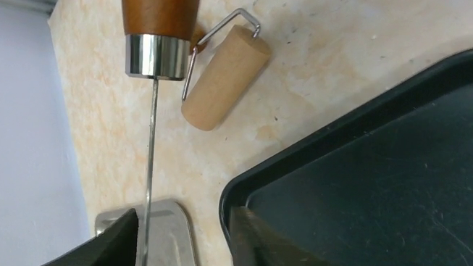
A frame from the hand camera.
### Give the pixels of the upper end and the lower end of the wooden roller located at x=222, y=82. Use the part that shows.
x=256, y=35 and x=192, y=125

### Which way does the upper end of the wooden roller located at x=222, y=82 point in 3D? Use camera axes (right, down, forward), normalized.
x=0.58, y=-0.69, z=-0.43

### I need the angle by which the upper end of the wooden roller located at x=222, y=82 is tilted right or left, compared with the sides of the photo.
right by 35°

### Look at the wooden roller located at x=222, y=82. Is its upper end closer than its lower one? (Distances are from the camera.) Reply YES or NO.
YES

